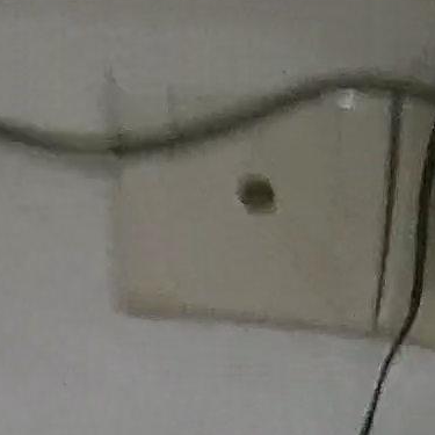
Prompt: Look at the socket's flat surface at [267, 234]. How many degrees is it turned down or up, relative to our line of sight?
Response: 11 degrees down

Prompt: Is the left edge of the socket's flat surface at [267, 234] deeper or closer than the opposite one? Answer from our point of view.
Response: closer

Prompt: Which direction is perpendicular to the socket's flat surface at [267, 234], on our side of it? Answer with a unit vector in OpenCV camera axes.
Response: [0.09, 0.17, -0.98]

